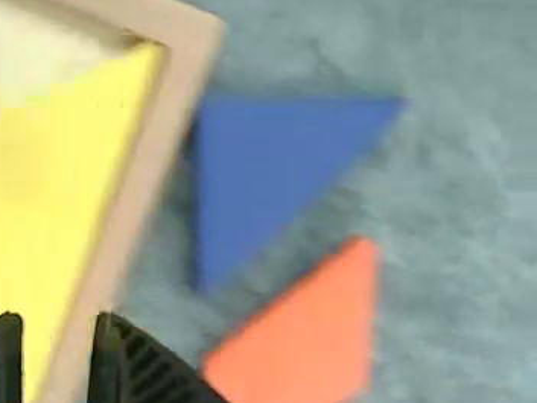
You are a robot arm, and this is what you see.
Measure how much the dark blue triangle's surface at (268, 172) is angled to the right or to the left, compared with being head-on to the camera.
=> 13° right
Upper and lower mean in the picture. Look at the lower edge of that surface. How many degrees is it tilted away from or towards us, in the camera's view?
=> 1° away
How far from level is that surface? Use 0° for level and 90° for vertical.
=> 3°
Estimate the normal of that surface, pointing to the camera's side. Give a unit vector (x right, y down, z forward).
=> (0.23, 0.06, -0.97)
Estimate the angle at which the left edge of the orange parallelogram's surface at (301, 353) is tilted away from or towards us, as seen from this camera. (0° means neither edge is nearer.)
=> 15° towards
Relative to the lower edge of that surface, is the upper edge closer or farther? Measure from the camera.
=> Closer
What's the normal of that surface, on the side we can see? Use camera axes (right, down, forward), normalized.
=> (0.22, 0.07, -0.97)
